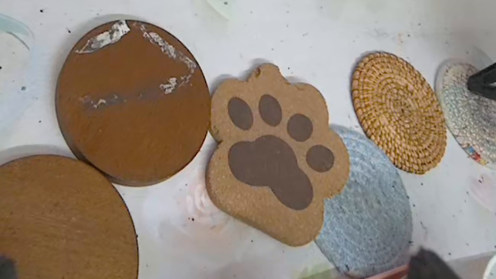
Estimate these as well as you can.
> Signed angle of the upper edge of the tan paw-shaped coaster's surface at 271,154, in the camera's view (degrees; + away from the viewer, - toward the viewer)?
22
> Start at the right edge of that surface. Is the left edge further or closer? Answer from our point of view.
Closer.
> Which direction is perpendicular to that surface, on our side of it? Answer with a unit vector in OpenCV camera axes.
(0.41, -0.35, -0.84)
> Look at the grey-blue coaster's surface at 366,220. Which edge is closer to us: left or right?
The left edge.
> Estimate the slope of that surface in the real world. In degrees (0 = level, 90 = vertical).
1 deg.
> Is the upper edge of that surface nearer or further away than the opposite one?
Further away.
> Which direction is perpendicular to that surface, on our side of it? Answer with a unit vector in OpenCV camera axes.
(0.49, -0.29, -0.82)
